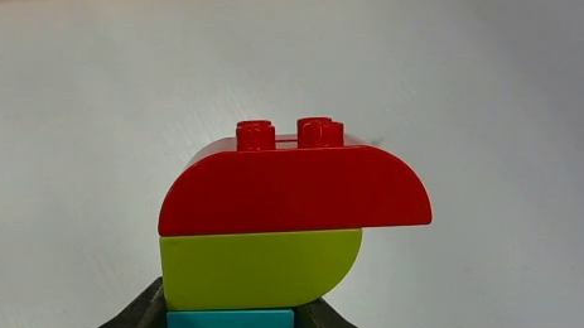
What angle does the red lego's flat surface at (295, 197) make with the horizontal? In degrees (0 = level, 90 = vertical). 28°
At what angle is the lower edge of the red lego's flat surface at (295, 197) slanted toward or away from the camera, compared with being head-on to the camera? 7° away from the camera
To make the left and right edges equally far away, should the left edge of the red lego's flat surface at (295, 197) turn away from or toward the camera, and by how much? Turn it 5° away from the camera
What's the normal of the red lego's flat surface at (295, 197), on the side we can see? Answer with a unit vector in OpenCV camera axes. (0.08, 0.05, -1.00)
